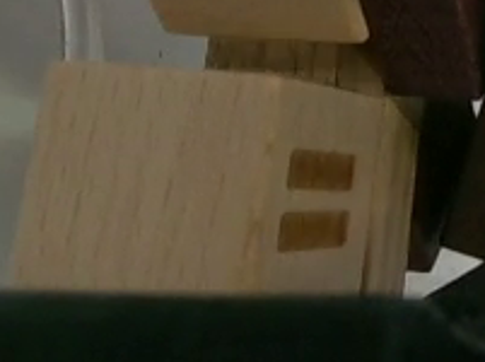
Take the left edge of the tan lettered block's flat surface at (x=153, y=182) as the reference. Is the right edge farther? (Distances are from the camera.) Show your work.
Normal (right, down, forward): (-0.44, 0.00, -0.90)
Result: nope
